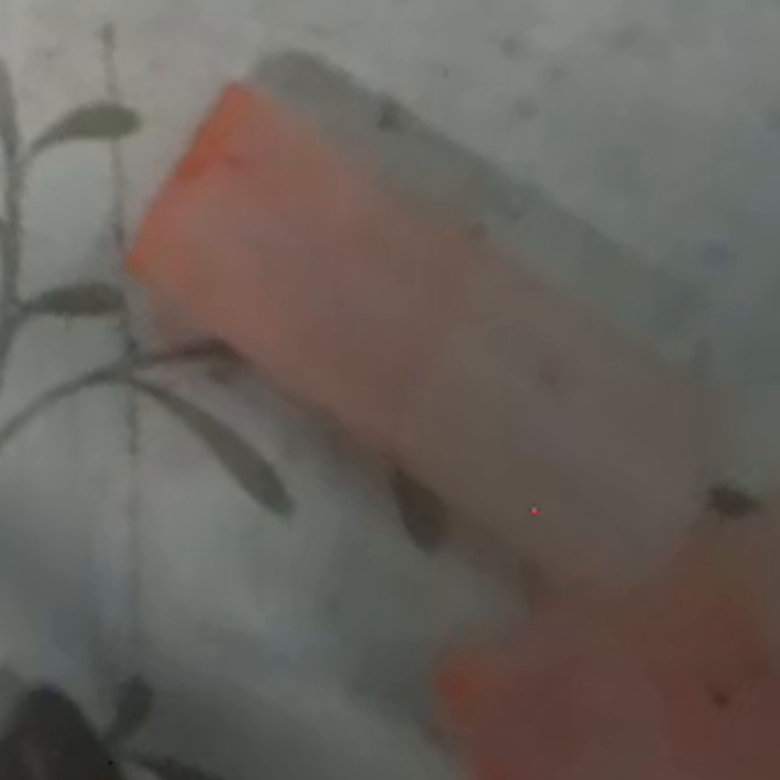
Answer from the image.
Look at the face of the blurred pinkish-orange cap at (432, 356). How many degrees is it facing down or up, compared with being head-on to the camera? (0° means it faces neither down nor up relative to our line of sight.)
14° down

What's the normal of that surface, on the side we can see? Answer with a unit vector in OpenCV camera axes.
x=-0.03, y=0.26, z=-0.97

